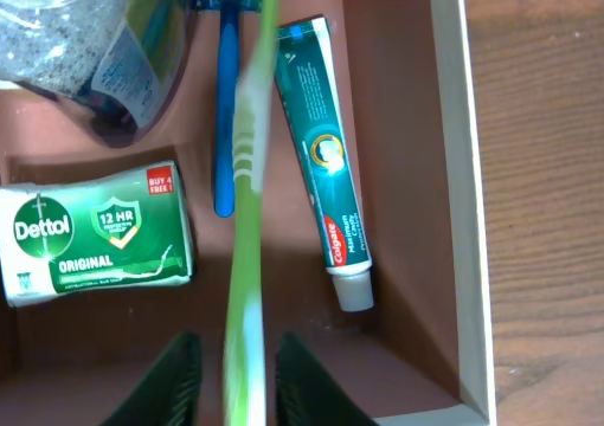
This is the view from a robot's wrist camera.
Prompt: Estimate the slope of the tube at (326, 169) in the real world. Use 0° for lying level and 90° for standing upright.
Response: 5 deg.

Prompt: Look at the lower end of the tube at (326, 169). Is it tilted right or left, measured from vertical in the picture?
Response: Right.

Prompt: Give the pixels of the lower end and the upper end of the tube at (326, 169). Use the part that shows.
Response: (360, 310) and (290, 24)

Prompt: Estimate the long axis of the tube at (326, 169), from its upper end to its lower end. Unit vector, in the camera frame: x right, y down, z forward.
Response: x=0.23, y=0.97, z=-0.01

